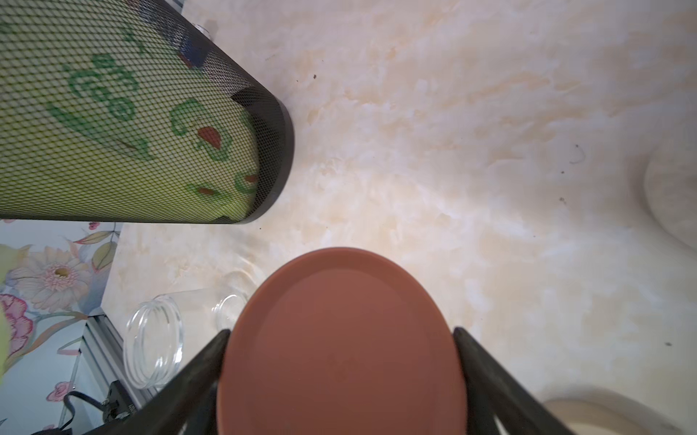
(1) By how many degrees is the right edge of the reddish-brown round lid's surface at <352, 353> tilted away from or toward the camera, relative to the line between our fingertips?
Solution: Away by 2°.
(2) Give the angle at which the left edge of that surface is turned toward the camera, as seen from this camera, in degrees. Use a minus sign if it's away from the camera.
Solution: 5
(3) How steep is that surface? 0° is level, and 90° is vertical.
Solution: 37°.
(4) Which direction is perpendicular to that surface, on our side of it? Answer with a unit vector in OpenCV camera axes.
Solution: x=0.07, y=-0.43, z=-0.90
